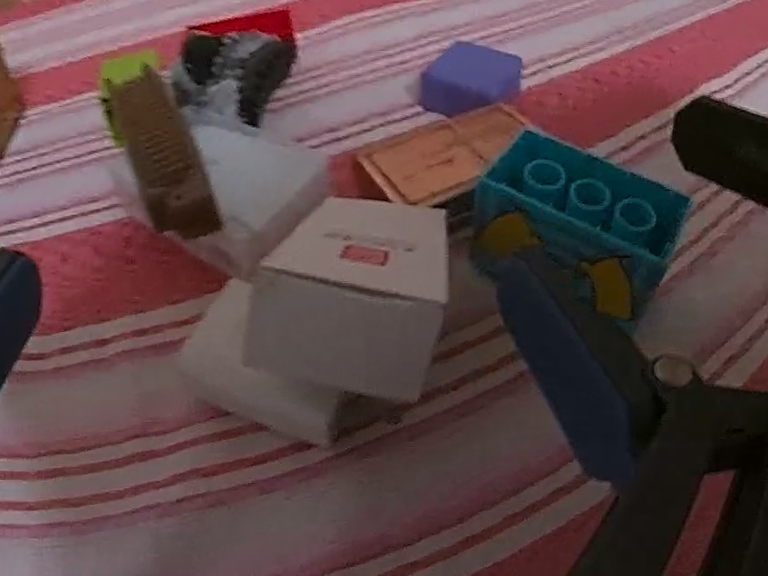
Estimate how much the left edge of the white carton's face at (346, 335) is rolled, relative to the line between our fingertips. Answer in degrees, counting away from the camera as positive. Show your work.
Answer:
Normal (right, down, forward): x=-0.06, y=0.40, z=-0.91
Line between the fingertips: x=0.98, y=-0.03, z=0.22
Result: 16
